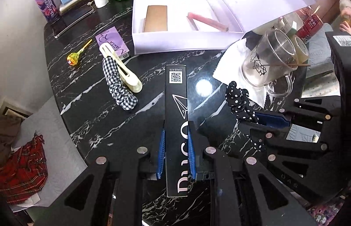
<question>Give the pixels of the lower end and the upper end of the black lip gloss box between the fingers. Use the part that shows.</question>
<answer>(177, 197) and (176, 65)</answer>
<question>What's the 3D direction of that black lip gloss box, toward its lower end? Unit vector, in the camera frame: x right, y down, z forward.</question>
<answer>(0.01, 1.00, -0.05)</answer>
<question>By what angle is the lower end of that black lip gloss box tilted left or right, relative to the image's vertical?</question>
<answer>0°.</answer>
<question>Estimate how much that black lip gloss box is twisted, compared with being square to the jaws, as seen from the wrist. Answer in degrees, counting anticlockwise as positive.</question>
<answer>1</answer>
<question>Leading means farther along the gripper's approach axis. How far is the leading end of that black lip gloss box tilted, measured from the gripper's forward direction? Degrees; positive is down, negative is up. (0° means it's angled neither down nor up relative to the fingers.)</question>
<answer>-62</answer>
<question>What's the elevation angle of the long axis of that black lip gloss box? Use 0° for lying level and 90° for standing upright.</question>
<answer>8°.</answer>
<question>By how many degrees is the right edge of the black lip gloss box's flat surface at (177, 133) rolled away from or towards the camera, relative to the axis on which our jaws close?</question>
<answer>Away from the camera by 3°.</answer>
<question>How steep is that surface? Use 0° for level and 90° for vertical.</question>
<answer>8°.</answer>
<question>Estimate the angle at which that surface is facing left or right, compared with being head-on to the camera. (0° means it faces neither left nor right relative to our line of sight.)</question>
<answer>Right by 5°.</answer>
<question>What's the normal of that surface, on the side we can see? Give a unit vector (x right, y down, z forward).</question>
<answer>(0.07, -0.05, -1.00)</answer>
